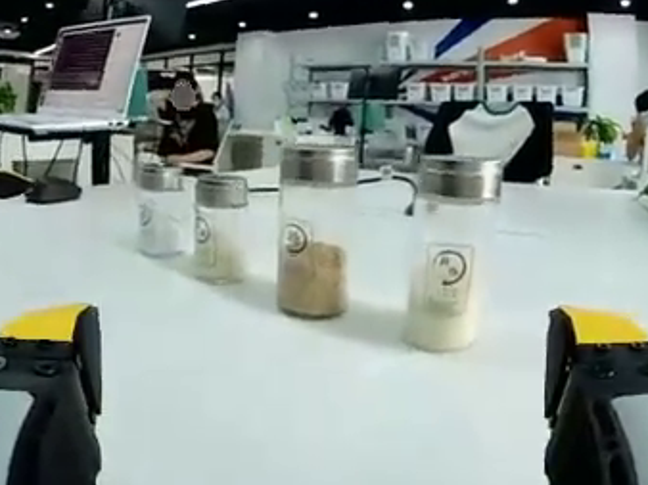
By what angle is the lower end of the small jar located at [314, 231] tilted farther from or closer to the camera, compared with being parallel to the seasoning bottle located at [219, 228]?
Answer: Farther by 3 degrees.
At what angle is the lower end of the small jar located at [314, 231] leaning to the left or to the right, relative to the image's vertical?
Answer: Left by 3 degrees.
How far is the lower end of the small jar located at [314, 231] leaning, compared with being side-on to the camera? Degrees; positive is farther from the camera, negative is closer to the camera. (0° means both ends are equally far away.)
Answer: 17
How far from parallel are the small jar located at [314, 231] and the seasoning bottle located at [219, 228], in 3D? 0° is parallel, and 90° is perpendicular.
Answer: 4 degrees.
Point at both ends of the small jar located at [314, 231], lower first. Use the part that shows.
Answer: [310, 317] and [319, 144]
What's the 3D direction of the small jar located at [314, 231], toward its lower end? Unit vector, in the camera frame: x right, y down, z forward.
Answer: [-0.05, 0.95, 0.31]
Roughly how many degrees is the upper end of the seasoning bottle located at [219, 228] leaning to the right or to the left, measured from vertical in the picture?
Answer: Right by 3 degrees.
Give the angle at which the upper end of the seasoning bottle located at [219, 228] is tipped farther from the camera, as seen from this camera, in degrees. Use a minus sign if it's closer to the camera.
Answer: -15
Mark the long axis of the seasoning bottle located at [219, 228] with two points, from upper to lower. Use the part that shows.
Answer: [222, 174] and [216, 282]
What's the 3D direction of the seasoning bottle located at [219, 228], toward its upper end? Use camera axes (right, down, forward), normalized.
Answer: [0.10, -0.96, -0.27]
